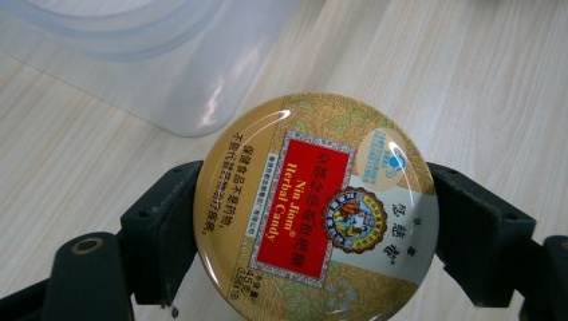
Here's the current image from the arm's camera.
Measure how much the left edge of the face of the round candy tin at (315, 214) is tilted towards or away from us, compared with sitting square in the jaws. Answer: away by 1°
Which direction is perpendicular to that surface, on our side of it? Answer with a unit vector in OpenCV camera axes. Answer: x=-0.01, y=-0.12, z=-0.99
